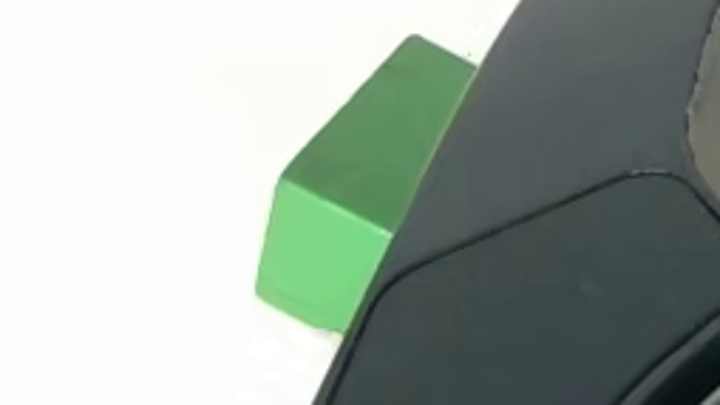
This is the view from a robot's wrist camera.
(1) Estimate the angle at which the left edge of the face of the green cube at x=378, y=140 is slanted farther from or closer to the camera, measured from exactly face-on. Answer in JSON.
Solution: {"direction": "closer", "degrees": 5}
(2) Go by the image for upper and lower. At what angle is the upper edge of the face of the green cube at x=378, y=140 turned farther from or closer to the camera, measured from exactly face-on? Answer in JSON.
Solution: {"direction": "farther", "degrees": 38}
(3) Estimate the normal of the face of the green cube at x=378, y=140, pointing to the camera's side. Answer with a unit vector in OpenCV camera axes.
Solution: x=0.05, y=-0.58, z=-0.81
